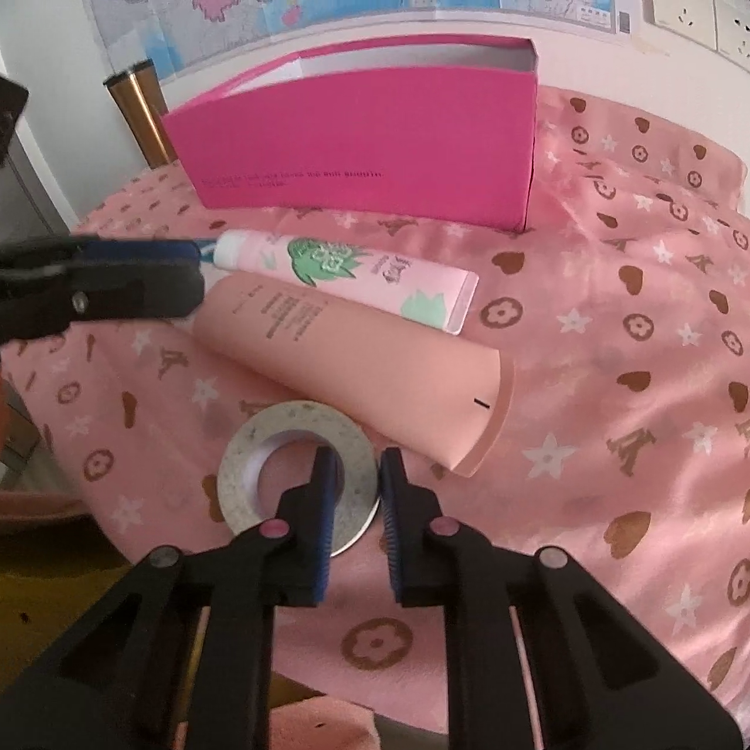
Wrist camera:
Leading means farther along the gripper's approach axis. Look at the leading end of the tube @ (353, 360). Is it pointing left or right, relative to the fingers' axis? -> left
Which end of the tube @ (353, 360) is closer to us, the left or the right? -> right
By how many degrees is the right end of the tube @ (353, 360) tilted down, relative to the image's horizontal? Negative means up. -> 23
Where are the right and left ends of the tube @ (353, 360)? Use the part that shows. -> (503, 423) and (202, 297)
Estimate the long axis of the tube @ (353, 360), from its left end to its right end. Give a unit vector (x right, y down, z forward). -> x=0.90, y=0.38, z=-0.20
